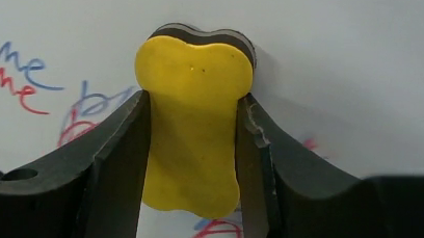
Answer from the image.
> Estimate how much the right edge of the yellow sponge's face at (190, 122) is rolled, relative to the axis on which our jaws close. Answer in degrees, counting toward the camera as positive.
9
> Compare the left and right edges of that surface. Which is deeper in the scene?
left
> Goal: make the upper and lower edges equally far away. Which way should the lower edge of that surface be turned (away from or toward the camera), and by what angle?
turn it toward the camera by 27°
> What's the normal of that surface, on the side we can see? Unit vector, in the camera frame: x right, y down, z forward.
(-0.15, 0.44, -0.89)
